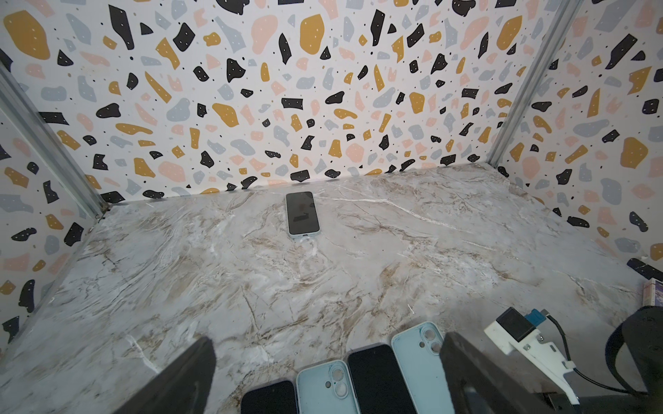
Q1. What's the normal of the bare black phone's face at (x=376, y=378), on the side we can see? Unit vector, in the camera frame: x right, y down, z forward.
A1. (0.04, -0.78, -0.62)

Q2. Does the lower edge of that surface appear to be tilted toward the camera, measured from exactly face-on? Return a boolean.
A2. True

